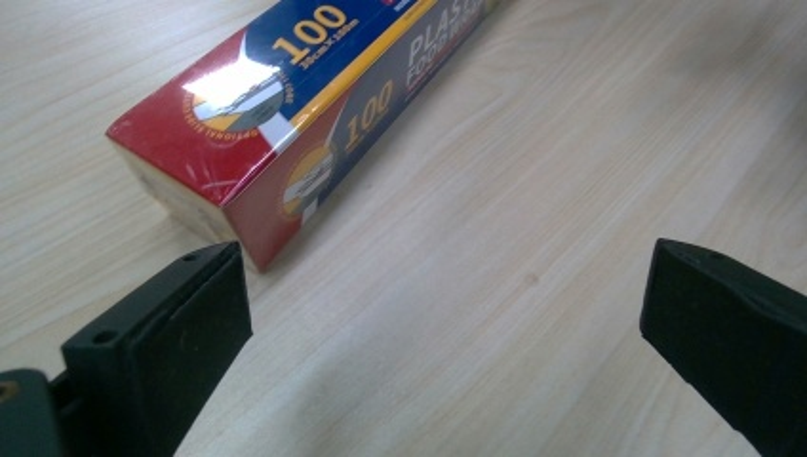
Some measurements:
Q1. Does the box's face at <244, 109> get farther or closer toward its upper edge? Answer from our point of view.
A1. farther

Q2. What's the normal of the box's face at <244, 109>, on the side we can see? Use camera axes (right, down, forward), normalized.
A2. [0.11, -0.43, -0.90]

